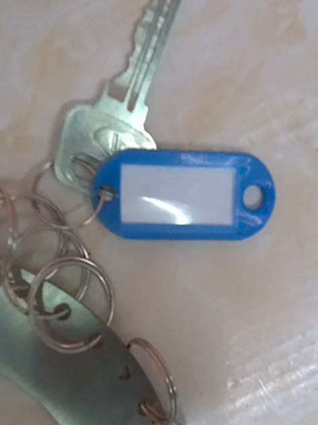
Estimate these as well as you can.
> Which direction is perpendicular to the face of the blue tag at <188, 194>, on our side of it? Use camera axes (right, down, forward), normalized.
(0.05, 0.03, -1.00)
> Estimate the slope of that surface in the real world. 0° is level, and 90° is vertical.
1°.
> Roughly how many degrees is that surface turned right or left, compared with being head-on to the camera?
6° right.
